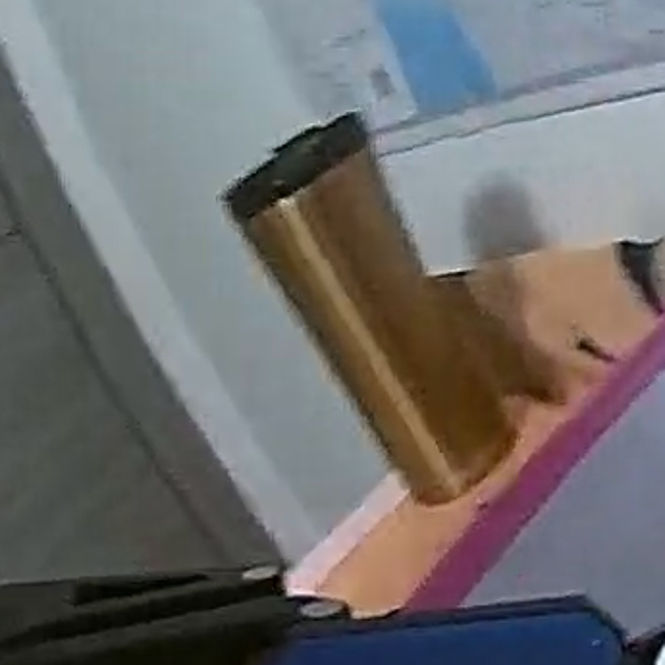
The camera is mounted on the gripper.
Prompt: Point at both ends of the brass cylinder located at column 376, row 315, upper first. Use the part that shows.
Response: column 285, row 144 and column 477, row 482

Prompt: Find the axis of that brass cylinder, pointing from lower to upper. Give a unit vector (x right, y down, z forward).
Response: [-0.52, -0.80, -0.29]

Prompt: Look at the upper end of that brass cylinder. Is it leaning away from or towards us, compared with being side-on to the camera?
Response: Towards

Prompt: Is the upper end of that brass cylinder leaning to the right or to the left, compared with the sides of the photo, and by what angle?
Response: Left by 30 degrees

